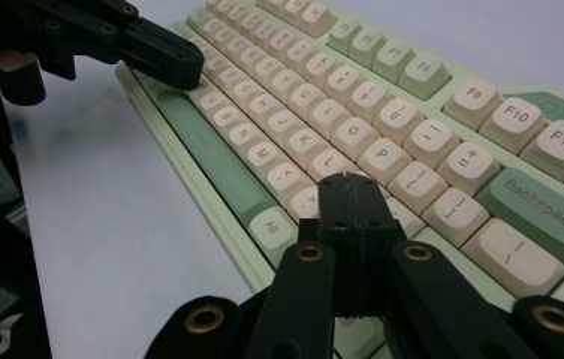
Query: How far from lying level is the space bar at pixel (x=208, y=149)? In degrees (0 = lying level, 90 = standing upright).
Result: 0 deg.
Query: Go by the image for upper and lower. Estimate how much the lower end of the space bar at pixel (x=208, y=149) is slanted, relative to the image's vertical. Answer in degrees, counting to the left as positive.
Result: -39
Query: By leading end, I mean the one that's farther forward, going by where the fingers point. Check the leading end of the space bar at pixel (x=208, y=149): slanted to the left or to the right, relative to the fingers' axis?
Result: Left.
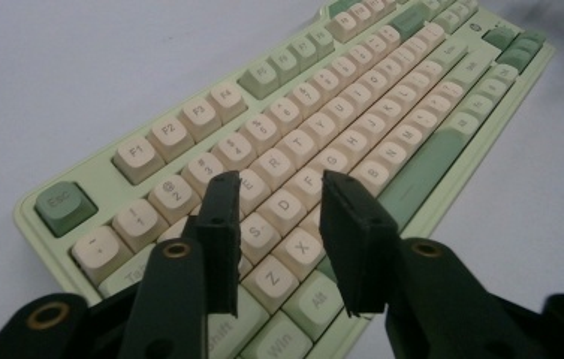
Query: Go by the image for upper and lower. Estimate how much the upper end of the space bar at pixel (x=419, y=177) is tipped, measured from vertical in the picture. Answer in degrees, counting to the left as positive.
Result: -40
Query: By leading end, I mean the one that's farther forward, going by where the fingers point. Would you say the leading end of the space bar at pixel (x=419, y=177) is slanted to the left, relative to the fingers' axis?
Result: No.
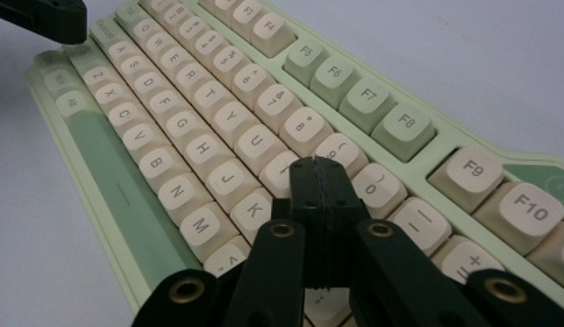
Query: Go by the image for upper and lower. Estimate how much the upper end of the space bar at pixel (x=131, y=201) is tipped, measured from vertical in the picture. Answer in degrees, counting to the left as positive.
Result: 30
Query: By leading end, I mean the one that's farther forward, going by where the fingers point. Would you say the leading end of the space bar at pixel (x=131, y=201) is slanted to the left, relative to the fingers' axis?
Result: Yes.
